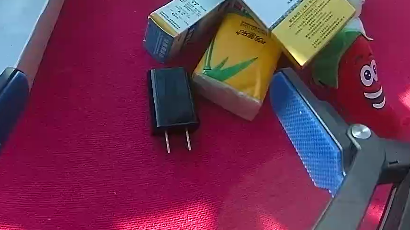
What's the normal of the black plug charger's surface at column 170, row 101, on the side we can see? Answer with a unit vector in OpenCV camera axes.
[0.20, -0.36, -0.91]
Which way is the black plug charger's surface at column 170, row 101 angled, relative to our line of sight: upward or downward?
Upward
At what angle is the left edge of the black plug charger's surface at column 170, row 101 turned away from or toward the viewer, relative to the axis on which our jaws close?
2° toward the viewer
